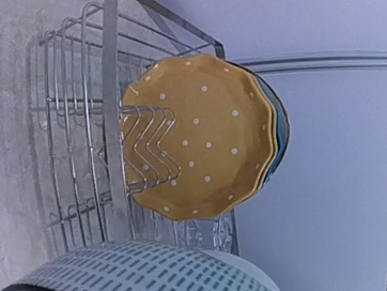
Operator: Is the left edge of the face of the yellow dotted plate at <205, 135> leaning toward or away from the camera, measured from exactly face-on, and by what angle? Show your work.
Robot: Normal (right, down, forward): x=-0.09, y=0.04, z=-1.00
Result: 3° away from the camera
